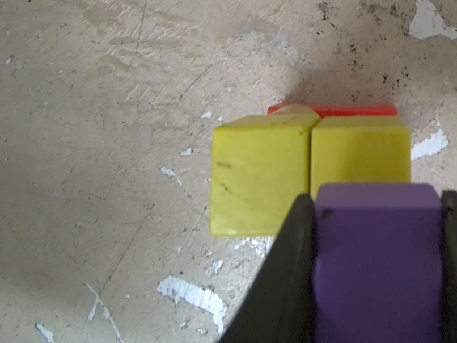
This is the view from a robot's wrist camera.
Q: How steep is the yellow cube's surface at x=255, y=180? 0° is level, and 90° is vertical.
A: 2°
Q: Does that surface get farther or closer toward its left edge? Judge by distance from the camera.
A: Farther
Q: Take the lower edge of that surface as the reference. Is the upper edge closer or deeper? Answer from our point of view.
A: Closer
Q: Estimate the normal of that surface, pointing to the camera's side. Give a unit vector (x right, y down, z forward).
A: [-0.36, 0.22, -0.91]
